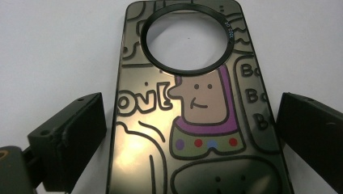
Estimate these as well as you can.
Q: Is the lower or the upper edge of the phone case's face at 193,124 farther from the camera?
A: upper
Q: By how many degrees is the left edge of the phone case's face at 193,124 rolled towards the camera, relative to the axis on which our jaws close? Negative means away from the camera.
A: -1
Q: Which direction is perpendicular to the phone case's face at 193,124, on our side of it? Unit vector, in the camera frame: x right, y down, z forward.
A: [-0.01, -0.41, -0.91]
